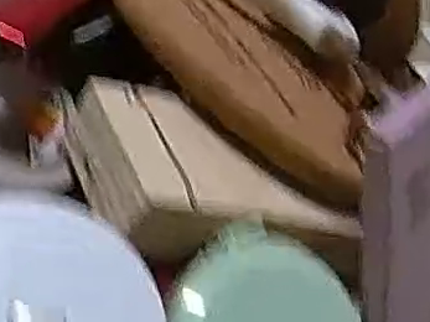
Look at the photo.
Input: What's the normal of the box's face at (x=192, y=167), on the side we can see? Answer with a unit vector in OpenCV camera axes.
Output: x=0.52, y=-0.67, z=-0.53
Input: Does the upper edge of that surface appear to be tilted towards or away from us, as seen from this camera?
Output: away
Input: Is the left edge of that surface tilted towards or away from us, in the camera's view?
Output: towards
